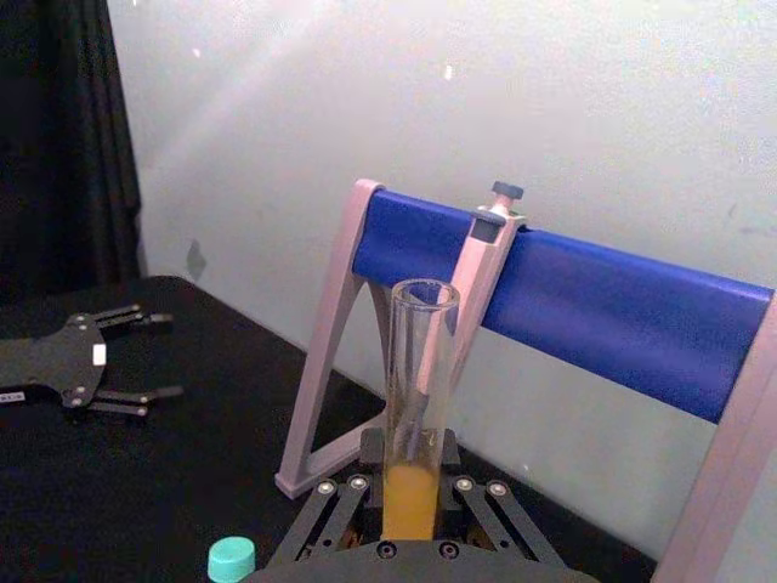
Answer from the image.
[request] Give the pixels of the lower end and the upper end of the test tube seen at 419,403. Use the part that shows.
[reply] 405,541 and 431,279
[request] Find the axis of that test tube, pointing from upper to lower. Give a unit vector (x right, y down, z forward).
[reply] (-0.06, 0.92, 0.38)
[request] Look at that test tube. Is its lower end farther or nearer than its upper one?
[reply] Farther.
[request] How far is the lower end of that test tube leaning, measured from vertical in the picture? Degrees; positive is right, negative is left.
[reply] -6
